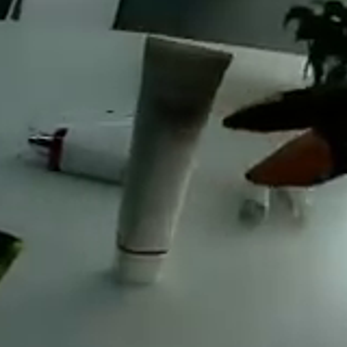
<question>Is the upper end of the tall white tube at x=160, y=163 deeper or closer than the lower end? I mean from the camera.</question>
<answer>Closer</answer>
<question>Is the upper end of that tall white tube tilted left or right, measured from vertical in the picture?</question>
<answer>Right</answer>
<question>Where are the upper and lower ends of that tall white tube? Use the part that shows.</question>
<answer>x=189, y=43 and x=135, y=283</answer>
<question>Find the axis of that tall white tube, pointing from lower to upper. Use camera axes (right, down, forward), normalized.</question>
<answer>[0.21, -0.88, -0.42]</answer>
